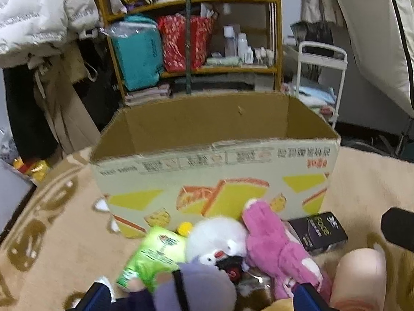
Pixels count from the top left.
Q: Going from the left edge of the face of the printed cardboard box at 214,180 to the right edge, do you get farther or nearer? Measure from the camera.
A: Farther.
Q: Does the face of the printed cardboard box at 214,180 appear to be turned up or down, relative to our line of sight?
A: Down.
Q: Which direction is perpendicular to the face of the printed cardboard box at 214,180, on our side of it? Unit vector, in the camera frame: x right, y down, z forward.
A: x=0.09, y=0.54, z=-0.83
